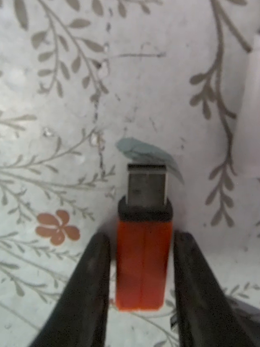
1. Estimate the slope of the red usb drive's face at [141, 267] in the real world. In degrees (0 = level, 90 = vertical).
3°
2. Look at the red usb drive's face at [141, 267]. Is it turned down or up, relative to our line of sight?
down
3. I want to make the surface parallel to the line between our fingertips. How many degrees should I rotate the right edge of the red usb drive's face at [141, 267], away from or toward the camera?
turn it 4° toward the camera
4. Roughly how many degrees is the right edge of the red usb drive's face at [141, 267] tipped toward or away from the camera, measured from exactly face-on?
6° away
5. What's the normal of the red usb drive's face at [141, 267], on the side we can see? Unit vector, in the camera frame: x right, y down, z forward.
(0.03, 0.54, -0.84)
